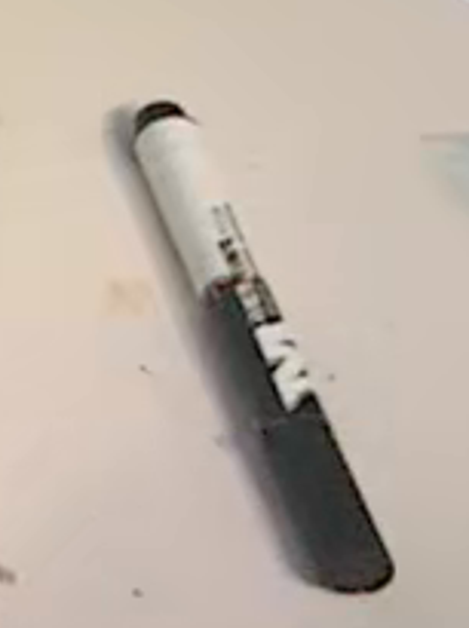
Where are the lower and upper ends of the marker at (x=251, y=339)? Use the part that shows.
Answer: (x=358, y=593) and (x=150, y=102)
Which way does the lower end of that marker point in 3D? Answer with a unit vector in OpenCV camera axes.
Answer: (0.28, 0.76, -0.59)
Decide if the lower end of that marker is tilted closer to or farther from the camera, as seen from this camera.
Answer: closer
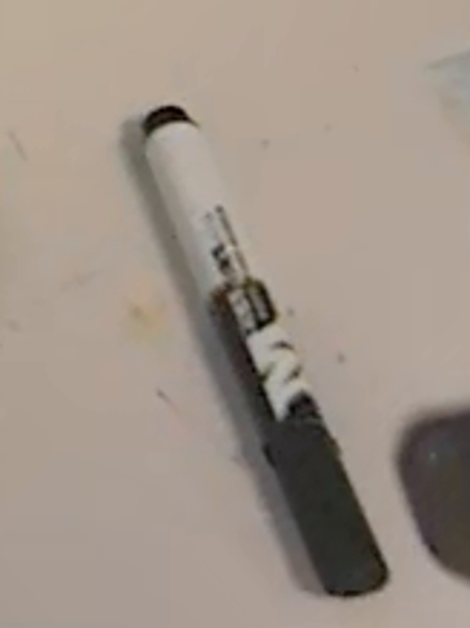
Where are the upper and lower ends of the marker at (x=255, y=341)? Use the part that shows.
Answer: (x=154, y=108) and (x=364, y=592)
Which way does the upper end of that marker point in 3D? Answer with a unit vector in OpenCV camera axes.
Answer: (-0.31, -0.76, 0.57)
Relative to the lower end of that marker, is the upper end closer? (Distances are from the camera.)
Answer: nope
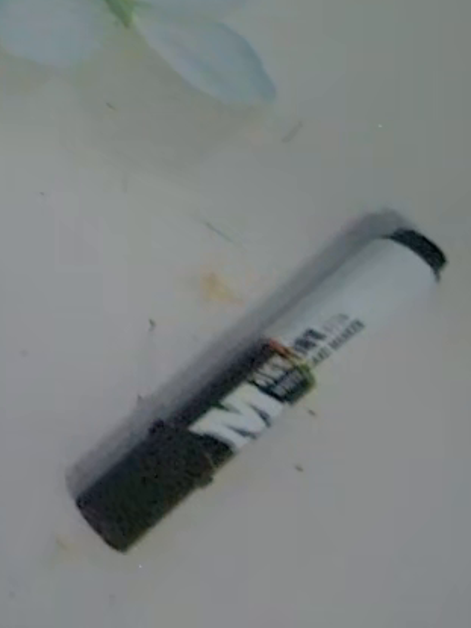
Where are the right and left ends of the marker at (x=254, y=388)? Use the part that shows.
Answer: (x=424, y=236) and (x=95, y=531)
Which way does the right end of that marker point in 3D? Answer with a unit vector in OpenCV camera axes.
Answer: (0.58, -0.61, 0.54)
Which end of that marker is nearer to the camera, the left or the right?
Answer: left
